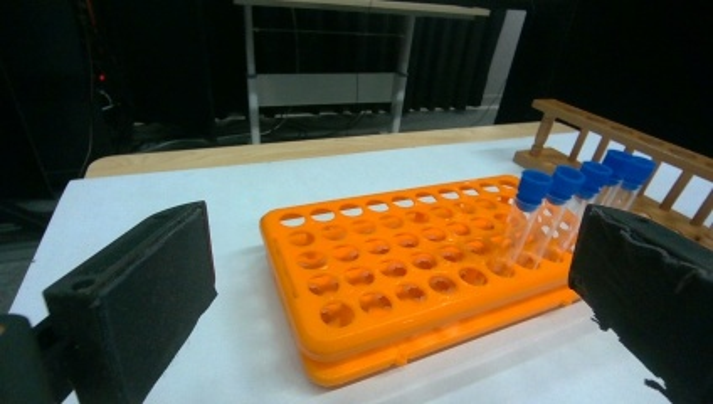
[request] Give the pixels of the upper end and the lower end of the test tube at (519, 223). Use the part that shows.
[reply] (539, 171) and (500, 275)
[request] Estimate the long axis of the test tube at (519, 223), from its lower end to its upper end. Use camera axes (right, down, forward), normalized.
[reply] x=0.04, y=-0.82, z=-0.57
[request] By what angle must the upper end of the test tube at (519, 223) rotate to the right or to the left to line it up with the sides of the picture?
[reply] turn it left by 21°
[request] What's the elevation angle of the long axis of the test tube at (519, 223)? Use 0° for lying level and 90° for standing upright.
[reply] 86°
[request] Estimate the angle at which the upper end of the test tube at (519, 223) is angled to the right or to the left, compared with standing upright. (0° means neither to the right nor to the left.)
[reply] 0°
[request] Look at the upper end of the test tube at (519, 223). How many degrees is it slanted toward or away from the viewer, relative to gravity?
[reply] toward by 4°
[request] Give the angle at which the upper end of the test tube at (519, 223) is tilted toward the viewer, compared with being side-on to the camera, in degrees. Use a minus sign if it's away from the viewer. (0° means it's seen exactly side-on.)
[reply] 34
